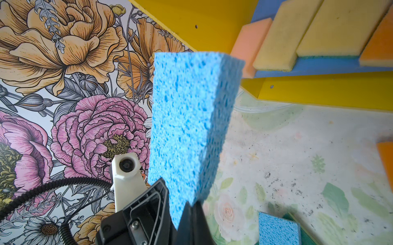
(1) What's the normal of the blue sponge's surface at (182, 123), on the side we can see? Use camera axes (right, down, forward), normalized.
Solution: x=-0.76, y=0.08, z=-0.65
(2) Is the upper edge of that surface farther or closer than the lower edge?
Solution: Closer
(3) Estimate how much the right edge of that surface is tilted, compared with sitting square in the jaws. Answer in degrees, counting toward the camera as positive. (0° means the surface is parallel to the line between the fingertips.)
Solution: 51
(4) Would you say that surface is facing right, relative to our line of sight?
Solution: Nope
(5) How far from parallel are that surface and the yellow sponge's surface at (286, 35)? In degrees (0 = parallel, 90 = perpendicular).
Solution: 21°
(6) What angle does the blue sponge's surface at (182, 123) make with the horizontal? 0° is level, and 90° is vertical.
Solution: 22°
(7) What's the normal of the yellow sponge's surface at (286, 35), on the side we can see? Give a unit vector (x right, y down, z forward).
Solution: x=-0.77, y=-0.29, z=-0.57
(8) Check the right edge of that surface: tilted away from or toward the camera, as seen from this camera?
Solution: Toward
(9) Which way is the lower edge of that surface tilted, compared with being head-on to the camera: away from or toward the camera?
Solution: Toward
